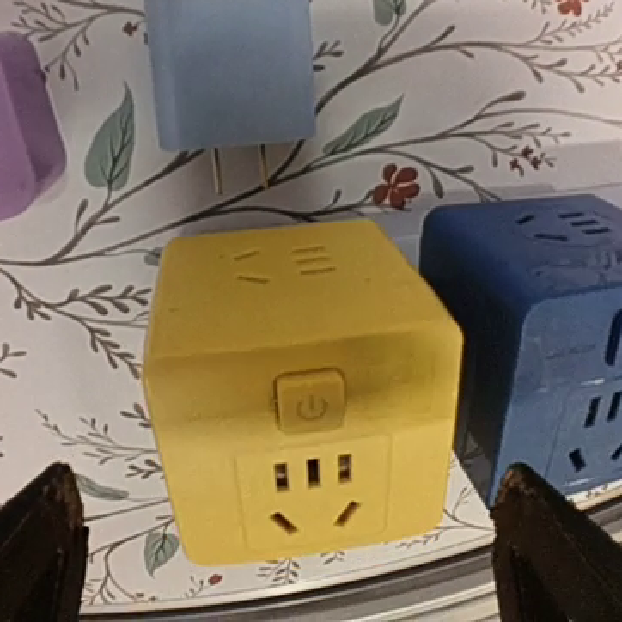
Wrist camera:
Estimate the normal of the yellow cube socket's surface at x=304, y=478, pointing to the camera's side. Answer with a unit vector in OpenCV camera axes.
[0.16, 0.45, -0.88]
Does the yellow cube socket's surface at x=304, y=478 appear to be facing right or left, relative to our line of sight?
right
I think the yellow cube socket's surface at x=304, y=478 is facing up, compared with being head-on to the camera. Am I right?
no
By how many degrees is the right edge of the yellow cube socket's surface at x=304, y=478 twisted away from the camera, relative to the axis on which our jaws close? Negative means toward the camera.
7
